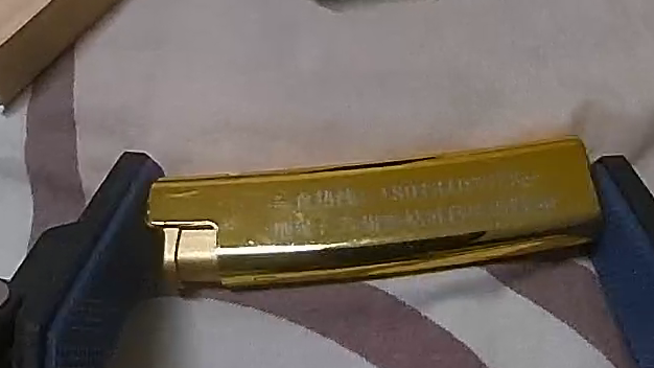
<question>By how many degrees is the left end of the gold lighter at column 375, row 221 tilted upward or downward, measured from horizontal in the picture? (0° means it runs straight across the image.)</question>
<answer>7 degrees down</answer>
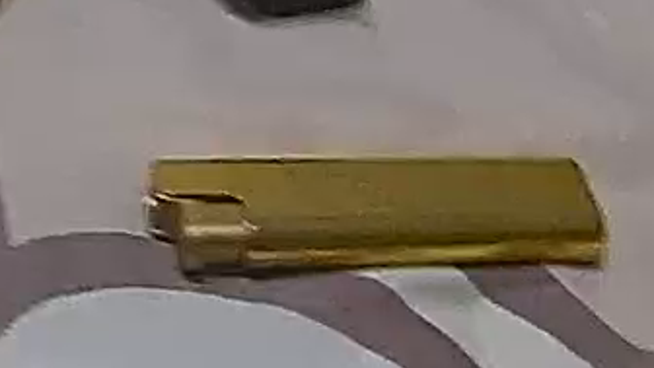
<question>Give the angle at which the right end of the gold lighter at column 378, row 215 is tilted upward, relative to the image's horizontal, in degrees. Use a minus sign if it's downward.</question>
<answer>0</answer>
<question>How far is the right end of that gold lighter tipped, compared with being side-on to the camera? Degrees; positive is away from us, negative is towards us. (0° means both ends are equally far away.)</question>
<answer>22</answer>
